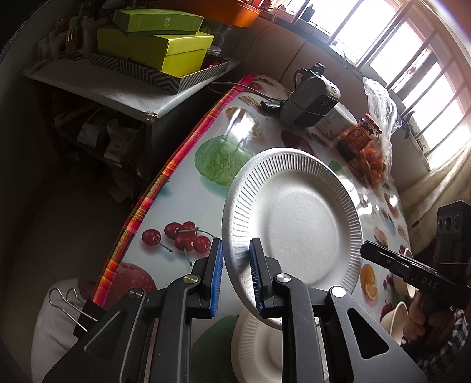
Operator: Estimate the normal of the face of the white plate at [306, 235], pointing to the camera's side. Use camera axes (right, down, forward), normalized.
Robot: [0.34, -0.38, -0.86]
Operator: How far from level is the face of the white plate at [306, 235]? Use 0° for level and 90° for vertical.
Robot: 8°.
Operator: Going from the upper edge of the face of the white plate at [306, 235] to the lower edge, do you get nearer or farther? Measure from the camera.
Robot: Nearer.
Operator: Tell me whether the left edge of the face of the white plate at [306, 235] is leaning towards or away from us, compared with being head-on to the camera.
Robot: Towards.
